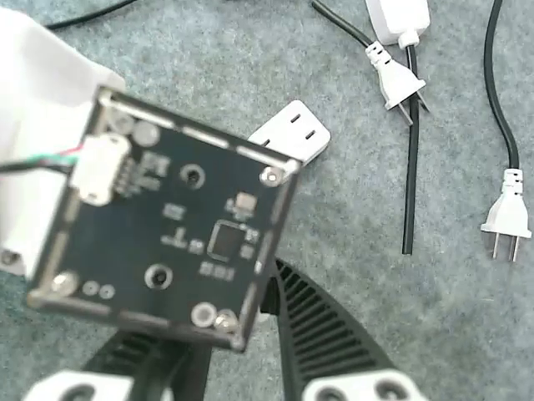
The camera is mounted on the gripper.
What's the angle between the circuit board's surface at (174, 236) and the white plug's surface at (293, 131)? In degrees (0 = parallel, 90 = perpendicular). 15 degrees
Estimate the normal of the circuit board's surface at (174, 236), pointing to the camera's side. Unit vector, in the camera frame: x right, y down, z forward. (0.20, 0.03, -0.98)
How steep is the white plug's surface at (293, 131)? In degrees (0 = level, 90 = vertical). 3 degrees
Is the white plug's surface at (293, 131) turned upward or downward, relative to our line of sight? up
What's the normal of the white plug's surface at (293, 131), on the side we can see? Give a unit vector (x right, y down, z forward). (0.06, -0.18, -0.98)
